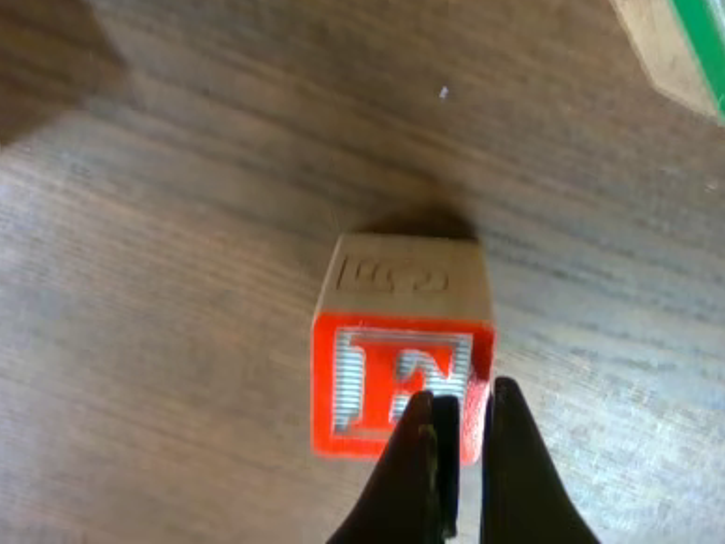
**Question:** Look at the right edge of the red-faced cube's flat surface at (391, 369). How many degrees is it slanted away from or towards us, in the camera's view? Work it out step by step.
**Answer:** Normal (right, down, forward): (-0.13, 0.37, -0.92)
Result: Towards us by 5 degrees.

